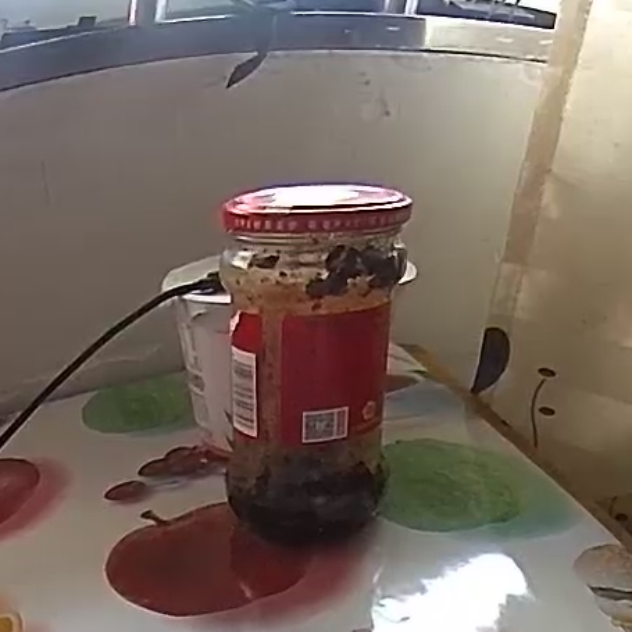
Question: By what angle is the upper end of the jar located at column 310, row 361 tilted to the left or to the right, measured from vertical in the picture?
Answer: 0°

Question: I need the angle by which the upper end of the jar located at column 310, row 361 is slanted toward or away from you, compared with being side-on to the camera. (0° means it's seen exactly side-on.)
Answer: 18° toward me

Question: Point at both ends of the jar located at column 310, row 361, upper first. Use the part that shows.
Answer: column 313, row 185 and column 315, row 540

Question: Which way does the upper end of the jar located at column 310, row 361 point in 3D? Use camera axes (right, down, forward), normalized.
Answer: (-0.03, -0.97, -0.25)

